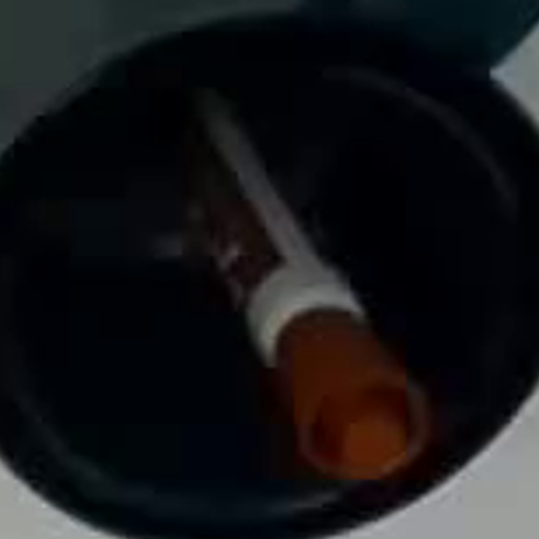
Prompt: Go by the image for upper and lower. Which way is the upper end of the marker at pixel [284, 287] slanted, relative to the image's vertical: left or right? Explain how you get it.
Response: Ends: upper [181, 103]; lower [390, 476]
Result: Left.

